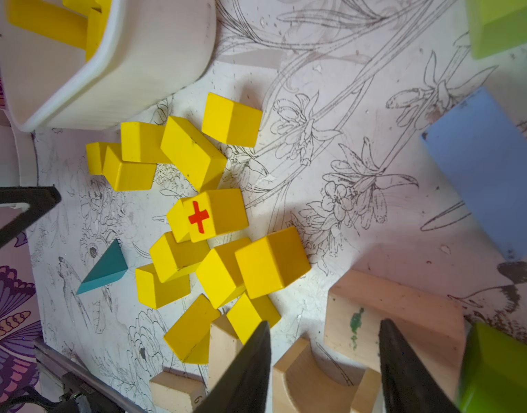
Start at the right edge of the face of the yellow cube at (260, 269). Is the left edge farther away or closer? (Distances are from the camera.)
farther away
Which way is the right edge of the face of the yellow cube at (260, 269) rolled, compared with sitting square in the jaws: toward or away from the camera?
toward the camera
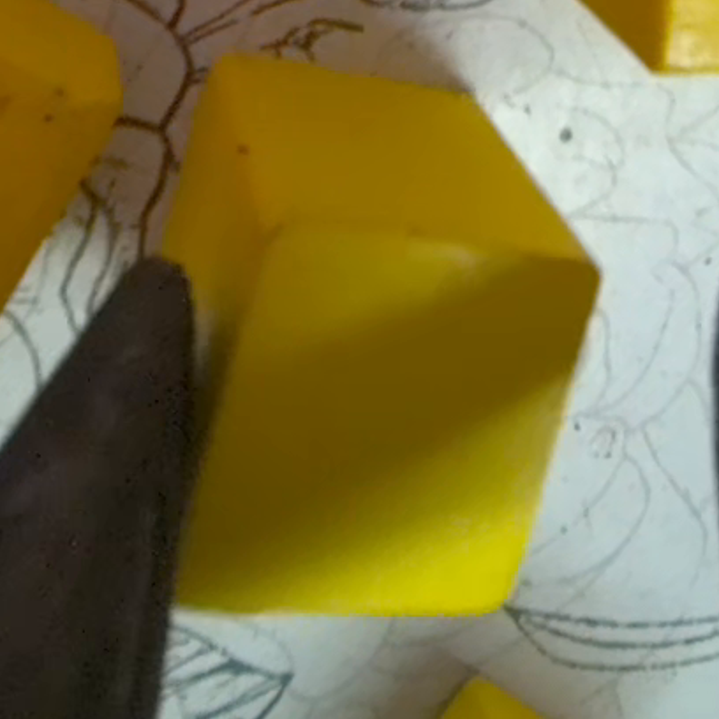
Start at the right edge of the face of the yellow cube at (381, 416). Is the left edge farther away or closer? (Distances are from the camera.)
closer
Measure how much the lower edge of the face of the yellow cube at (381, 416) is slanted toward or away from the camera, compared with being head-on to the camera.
away from the camera by 36°
